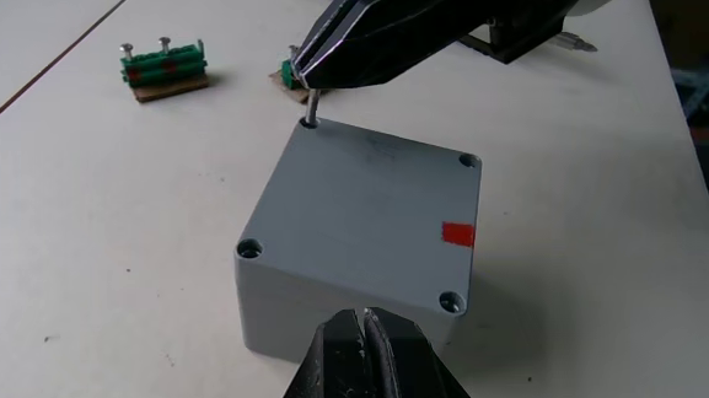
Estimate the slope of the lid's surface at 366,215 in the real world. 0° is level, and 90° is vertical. 1 deg
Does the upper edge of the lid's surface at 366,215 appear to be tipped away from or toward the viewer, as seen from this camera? away
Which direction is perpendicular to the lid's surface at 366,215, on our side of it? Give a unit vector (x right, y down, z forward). [0.13, -0.71, -0.70]
